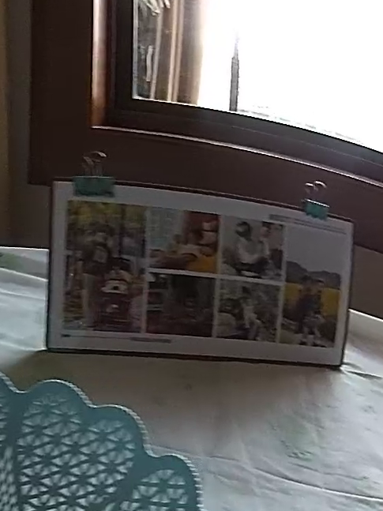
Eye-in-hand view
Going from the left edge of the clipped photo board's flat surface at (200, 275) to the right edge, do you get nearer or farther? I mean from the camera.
farther
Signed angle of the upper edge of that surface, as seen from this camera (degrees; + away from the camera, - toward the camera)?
-2
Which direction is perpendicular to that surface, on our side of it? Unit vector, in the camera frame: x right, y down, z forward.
(0.32, -0.01, -0.95)
